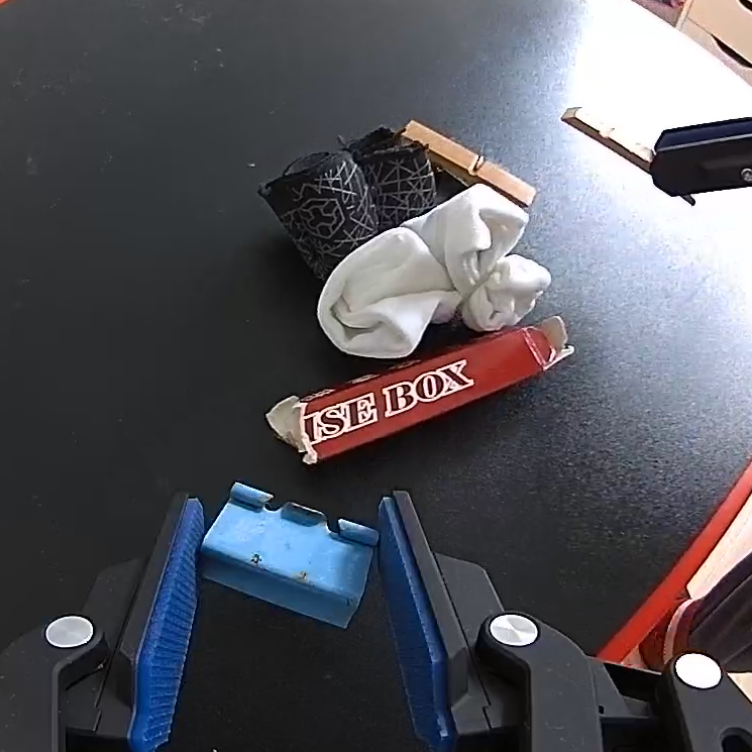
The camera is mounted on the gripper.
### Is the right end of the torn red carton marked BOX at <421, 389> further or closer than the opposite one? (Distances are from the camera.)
Further

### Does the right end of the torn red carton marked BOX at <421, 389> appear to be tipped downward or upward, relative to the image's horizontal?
Up

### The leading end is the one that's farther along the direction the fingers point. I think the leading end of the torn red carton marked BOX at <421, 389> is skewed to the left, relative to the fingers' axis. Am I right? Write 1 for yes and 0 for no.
0

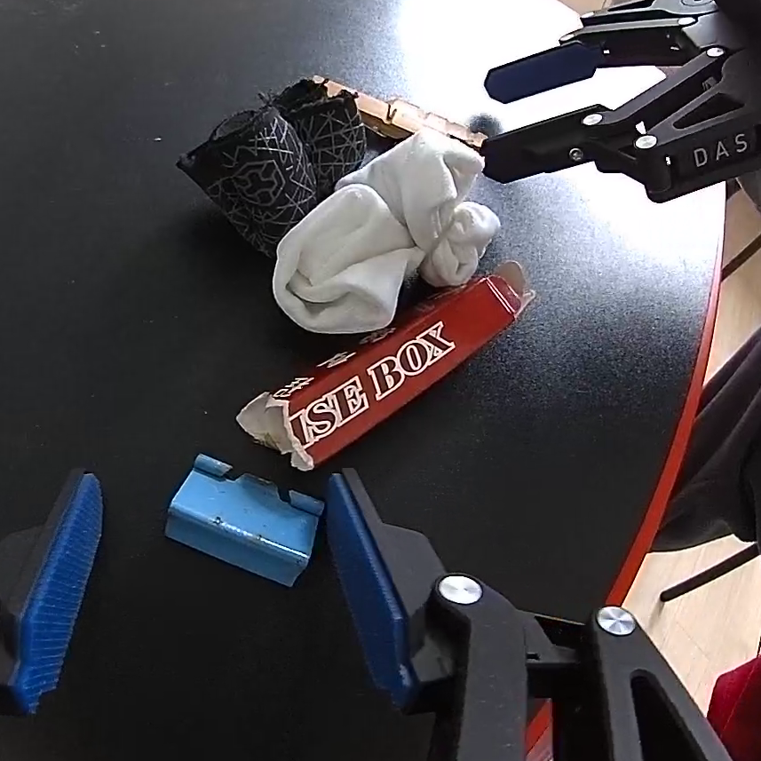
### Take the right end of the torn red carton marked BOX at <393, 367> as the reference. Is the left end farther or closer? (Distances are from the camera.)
Closer

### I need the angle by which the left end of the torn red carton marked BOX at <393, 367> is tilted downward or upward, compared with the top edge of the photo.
33 degrees down

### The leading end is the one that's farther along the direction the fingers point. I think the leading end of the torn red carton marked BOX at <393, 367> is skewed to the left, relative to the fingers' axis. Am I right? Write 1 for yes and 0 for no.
0

